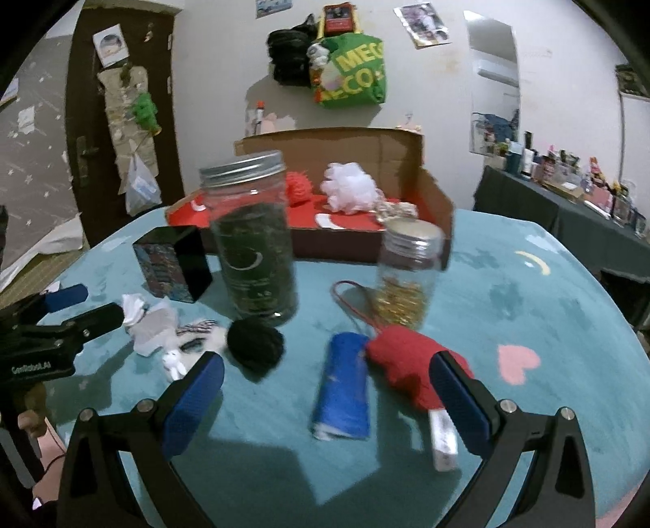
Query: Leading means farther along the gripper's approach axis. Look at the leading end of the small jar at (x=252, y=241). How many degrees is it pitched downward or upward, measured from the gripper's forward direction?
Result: Down by 71 deg.
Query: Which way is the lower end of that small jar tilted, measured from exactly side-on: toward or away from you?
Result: Away.
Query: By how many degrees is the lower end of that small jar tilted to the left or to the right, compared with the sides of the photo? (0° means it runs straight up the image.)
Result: Right by 11 deg.
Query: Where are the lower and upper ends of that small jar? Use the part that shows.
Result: (x=271, y=325) and (x=238, y=156)
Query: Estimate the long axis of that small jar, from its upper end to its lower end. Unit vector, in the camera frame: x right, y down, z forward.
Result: x=0.05, y=0.87, z=0.49
